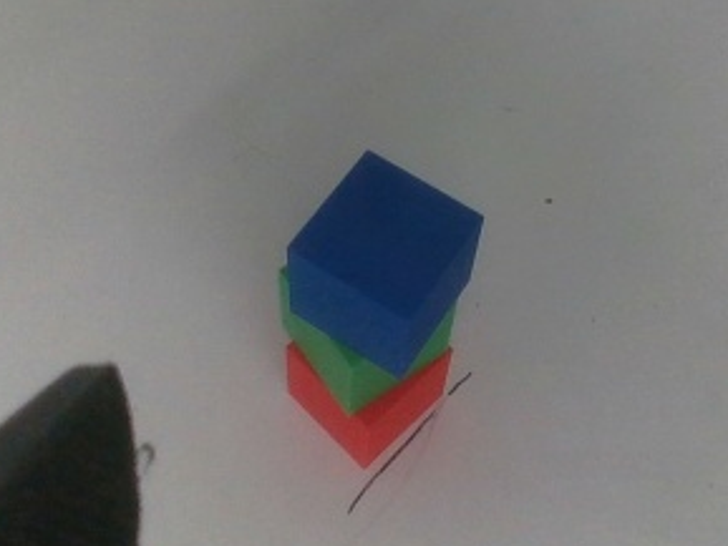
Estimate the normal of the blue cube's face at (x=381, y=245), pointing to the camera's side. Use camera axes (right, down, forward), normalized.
[-0.02, -0.41, -0.91]
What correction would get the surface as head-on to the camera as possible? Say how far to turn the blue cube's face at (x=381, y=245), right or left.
turn it right by 1 degree
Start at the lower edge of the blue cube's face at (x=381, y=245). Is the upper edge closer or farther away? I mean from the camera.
farther away
